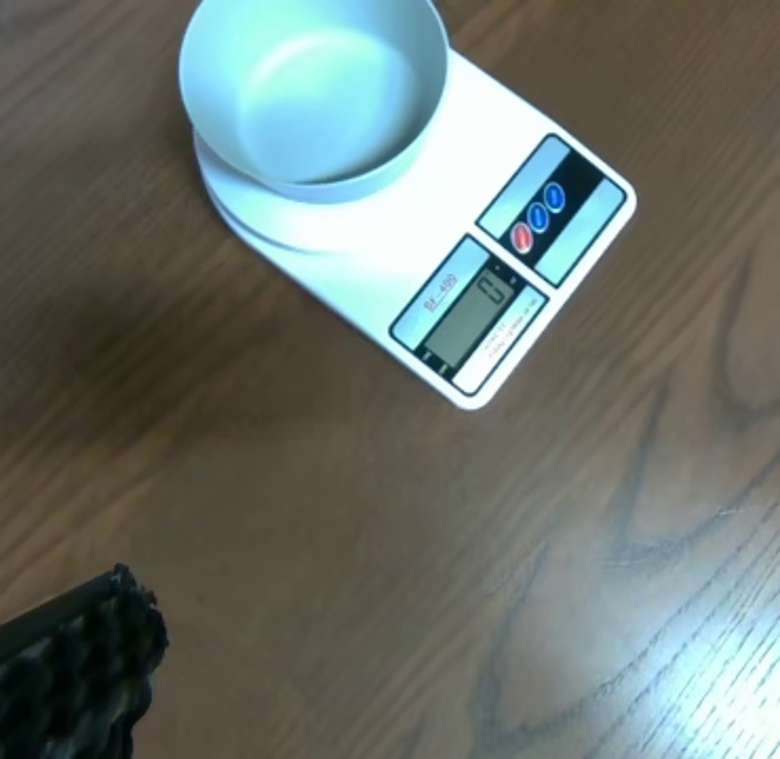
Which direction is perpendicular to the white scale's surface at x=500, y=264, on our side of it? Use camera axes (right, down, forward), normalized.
[-0.01, -0.12, -0.99]
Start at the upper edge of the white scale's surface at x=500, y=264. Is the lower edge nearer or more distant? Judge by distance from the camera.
nearer
